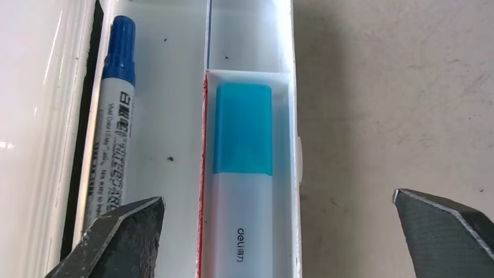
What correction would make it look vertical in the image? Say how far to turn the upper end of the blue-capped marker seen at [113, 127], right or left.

Turn it 6 deg left.

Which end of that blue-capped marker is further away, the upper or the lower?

Upper.

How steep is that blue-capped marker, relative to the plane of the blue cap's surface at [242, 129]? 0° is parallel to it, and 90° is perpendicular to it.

1 deg.

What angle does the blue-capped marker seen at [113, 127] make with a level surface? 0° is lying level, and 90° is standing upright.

0 deg.

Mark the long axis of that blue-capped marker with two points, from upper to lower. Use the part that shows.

[125, 16] and [102, 229]

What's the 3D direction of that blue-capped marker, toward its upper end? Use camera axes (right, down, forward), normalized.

[-0.01, -0.92, 0.40]

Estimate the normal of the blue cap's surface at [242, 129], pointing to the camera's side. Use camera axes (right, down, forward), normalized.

[0.02, -0.42, -0.91]

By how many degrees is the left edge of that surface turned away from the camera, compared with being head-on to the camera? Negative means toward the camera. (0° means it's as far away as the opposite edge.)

-1

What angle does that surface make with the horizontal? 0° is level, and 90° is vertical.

3 deg.

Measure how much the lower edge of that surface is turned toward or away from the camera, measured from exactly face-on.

26 deg toward.

